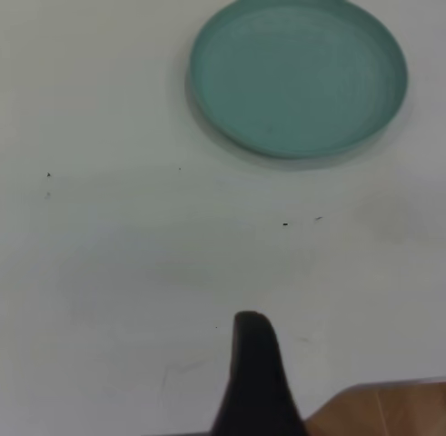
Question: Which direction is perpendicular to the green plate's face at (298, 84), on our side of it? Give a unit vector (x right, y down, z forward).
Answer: [0.06, -0.42, -0.91]

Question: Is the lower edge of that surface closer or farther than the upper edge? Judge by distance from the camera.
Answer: Closer

